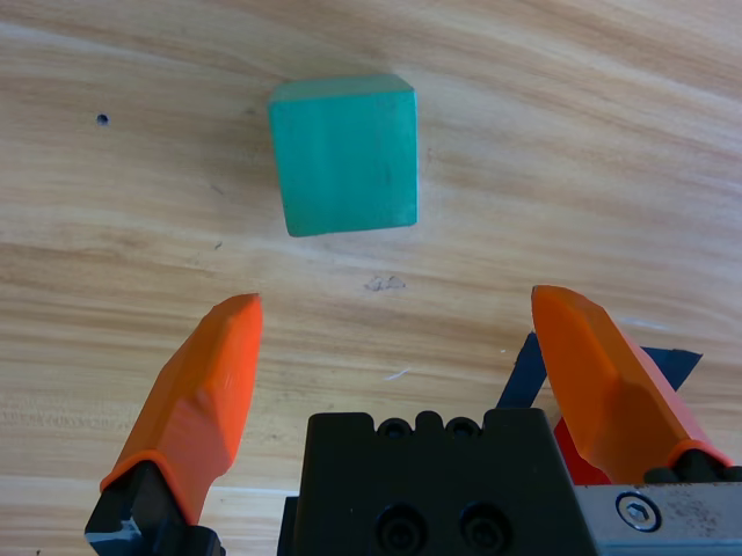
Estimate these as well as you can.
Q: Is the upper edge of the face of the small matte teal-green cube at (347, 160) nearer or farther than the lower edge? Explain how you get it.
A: Normal (right, down, forward): x=0.11, y=0.48, z=-0.87
Result: nearer
